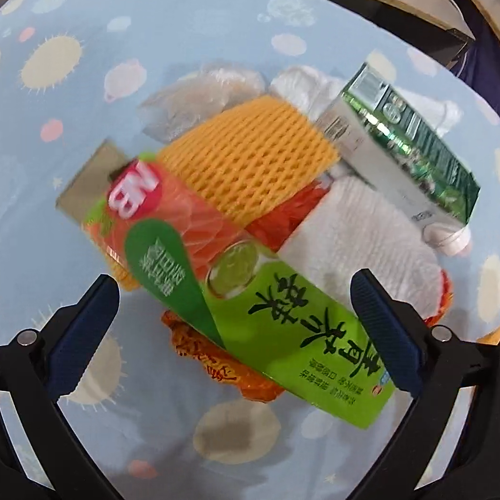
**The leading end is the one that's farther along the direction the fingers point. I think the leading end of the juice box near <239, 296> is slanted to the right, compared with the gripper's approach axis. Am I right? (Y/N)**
N

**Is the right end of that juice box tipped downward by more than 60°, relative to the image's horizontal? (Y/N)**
N

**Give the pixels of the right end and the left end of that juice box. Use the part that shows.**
<391, 398> and <98, 175>

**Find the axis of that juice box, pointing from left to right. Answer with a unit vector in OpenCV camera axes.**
[0.78, 0.62, 0.04]

